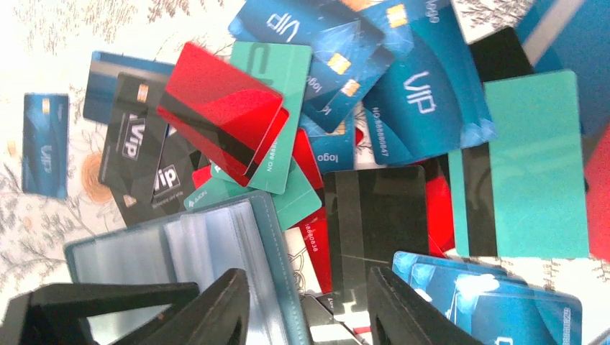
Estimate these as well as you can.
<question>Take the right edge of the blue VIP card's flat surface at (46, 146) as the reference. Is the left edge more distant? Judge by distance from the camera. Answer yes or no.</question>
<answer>yes</answer>
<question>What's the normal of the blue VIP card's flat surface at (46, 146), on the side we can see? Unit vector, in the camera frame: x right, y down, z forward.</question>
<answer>[-0.32, 0.03, -0.95]</answer>
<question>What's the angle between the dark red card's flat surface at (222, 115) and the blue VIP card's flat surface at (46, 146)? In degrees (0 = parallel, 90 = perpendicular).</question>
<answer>4°</answer>
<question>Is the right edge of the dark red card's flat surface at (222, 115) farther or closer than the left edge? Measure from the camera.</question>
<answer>closer</answer>
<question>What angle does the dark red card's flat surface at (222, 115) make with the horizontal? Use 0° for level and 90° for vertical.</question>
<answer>3°</answer>
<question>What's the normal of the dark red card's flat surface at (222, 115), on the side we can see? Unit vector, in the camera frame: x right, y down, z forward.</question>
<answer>[-0.38, 0.00, -0.93]</answer>
